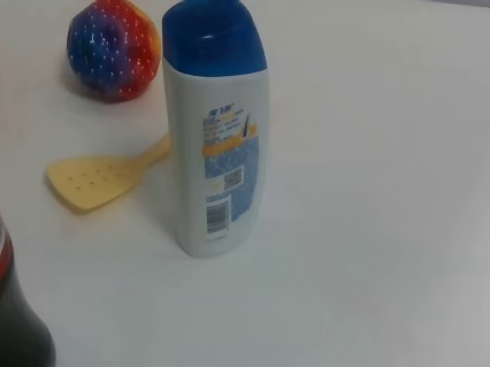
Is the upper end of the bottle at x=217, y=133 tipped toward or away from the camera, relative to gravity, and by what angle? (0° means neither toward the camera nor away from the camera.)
1° away from the camera.
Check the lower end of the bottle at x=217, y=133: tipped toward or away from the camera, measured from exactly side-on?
Away from the camera.
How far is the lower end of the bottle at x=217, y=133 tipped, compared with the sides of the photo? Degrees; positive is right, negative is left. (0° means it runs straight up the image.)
1
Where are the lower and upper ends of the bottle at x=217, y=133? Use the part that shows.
x=220, y=255 and x=215, y=0
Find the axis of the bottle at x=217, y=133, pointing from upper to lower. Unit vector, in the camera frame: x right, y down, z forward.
[-0.02, 0.70, 0.71]
